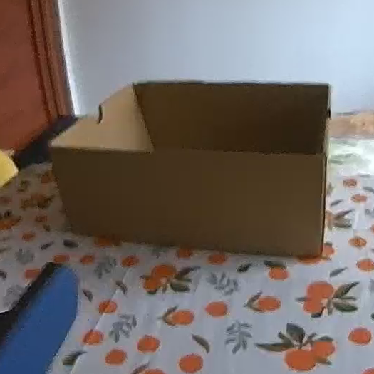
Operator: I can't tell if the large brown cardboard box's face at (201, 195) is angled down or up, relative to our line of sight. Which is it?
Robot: Down.
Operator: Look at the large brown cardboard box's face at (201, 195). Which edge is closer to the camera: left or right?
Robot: Right.
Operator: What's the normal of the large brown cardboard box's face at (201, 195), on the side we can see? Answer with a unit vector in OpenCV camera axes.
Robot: [-0.29, 0.53, -0.79]
